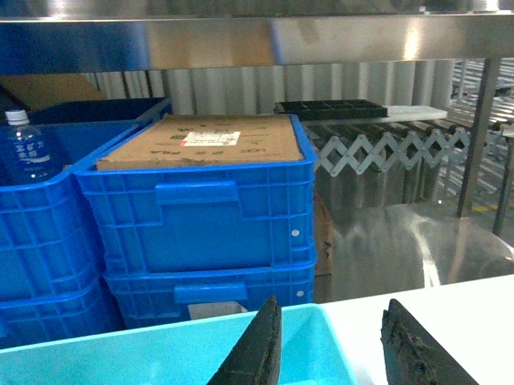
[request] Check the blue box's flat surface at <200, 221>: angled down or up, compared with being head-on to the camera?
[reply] Down.
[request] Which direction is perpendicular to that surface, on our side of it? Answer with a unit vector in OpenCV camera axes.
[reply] (0.00, 0.37, -0.93)
